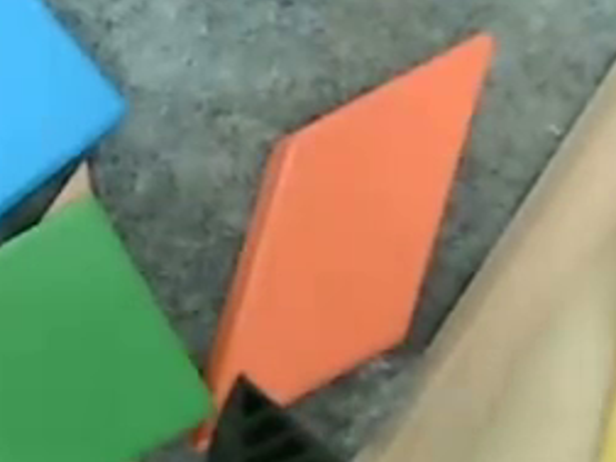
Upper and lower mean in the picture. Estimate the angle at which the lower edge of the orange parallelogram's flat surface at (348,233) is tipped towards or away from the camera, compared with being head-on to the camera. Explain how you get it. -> Normal (right, down, forward): x=0.32, y=0.00, z=-0.95
Result: 0°.
